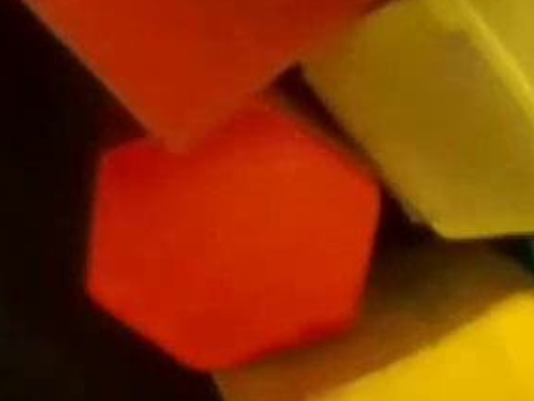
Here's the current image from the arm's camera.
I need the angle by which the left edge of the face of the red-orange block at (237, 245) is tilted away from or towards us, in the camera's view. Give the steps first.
Normal (right, down, forward): (0.08, 0.45, -0.89)
Result: Towards by 4°
